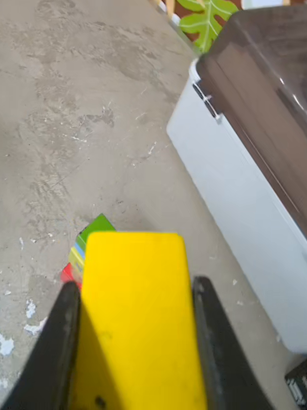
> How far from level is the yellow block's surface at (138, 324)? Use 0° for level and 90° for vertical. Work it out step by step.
Normal (right, down, forward): x=0.08, y=-0.56, z=-0.82
Up: x=0.31, y=-0.38, z=-0.87
Result: 17 deg
